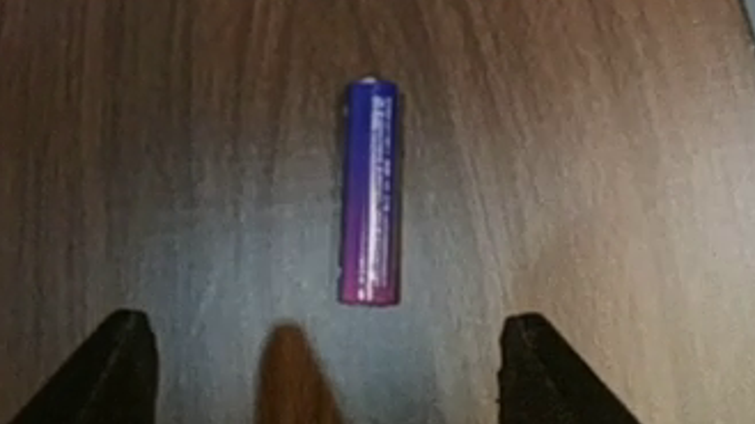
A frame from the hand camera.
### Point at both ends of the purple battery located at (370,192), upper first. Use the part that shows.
(371,79) and (369,305)

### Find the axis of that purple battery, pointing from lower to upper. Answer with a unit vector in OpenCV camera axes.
x=0.00, y=-1.00, z=0.07

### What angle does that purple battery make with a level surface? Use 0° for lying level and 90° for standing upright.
4 degrees.

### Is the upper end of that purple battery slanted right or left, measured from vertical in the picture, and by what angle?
1 degree right.

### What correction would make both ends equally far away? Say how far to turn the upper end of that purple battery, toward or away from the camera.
Turn it 6 degrees toward the camera.

